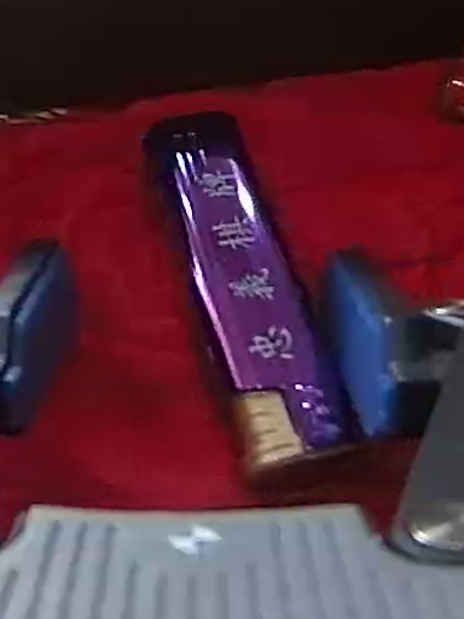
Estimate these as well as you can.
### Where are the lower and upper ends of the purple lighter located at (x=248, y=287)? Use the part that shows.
(x=308, y=463) and (x=188, y=111)

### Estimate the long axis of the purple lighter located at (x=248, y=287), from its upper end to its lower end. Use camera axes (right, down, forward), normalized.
(0.24, 0.77, -0.59)

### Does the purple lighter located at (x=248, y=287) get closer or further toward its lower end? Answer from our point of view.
closer

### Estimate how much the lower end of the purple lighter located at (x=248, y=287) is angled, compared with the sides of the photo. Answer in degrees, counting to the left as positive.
-19

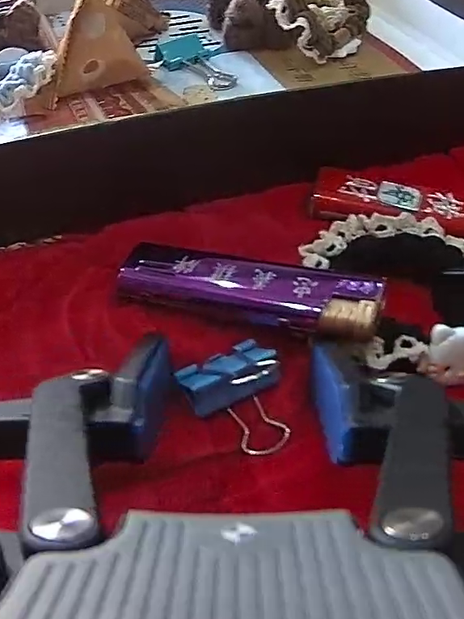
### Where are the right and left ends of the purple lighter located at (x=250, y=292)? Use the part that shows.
(x=382, y=317) and (x=119, y=264)

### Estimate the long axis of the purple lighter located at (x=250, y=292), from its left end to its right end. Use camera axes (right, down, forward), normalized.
(0.91, 0.20, -0.37)

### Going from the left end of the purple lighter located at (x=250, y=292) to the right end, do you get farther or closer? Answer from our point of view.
closer

